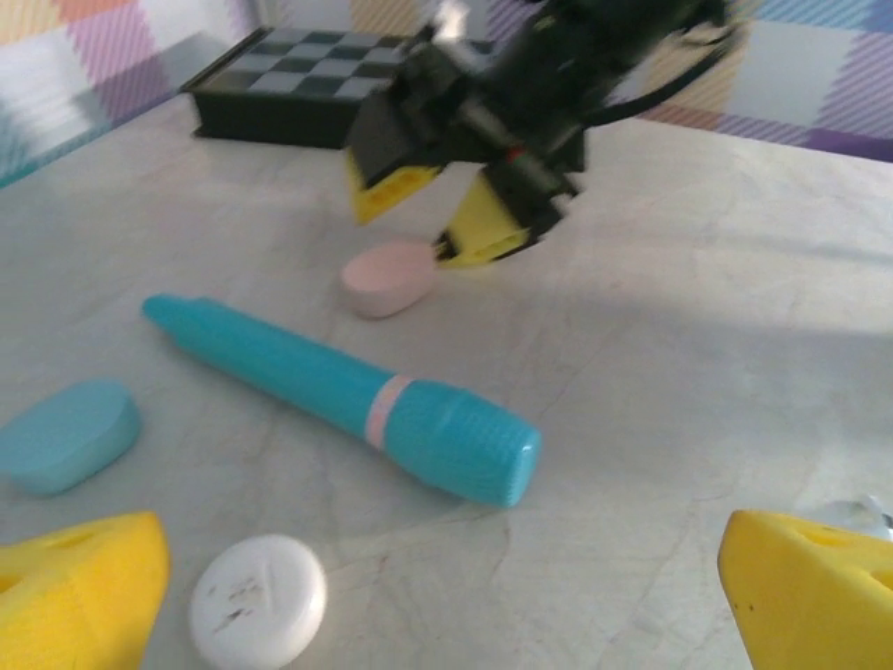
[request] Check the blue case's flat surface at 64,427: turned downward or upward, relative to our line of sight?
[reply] upward
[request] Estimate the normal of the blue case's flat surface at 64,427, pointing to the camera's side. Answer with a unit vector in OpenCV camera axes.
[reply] (0.02, -0.69, -0.72)
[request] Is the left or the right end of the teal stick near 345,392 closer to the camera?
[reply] the right end
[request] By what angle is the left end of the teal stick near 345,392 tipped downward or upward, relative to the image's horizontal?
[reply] 25° upward
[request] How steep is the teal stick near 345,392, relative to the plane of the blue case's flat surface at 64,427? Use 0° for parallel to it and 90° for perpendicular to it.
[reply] 6°
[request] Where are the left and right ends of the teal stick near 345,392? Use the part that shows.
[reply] 145,299 and 531,478
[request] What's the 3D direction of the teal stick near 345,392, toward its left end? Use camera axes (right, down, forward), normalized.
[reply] (-0.85, -0.32, 0.41)
